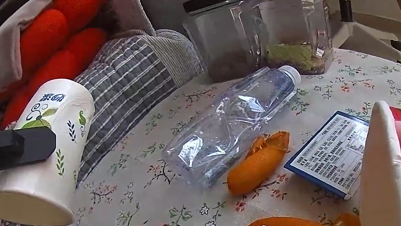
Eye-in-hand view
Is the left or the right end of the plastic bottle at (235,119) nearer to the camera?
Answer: the left end
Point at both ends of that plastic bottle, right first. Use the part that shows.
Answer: (294,68) and (182,176)
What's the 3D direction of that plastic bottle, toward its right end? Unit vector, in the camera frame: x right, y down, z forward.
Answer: x=0.64, y=-0.63, z=0.44
